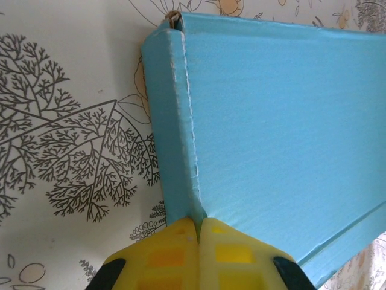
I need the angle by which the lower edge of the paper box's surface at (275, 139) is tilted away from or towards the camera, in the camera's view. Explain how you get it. Normal (right, down, forward): [0.53, 0.08, -0.85]
Result: Away by 6°
